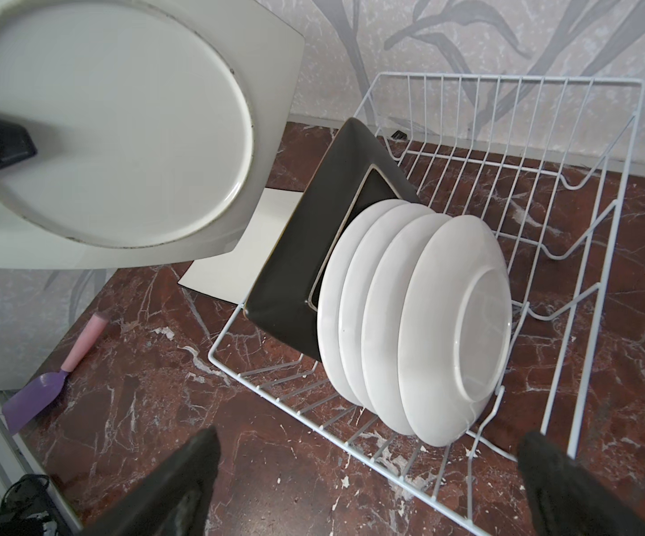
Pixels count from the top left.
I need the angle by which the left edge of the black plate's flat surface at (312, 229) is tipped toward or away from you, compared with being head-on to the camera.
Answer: 15° toward
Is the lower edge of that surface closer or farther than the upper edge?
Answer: closer
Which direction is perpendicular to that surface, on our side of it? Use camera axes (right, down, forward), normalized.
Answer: [0.28, -0.13, -0.95]
